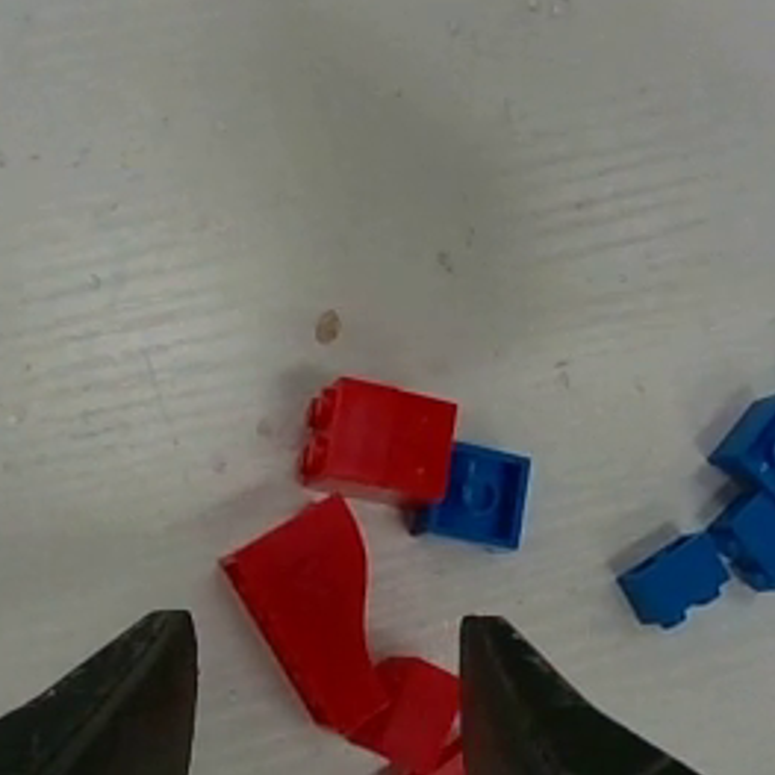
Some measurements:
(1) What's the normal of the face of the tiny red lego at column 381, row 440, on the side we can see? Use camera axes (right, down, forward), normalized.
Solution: x=0.25, y=-0.19, z=-0.95
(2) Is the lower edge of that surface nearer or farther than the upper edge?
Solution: Nearer
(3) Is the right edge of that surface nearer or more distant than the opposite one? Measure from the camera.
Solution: More distant
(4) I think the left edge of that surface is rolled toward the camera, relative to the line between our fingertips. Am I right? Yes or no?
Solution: Yes
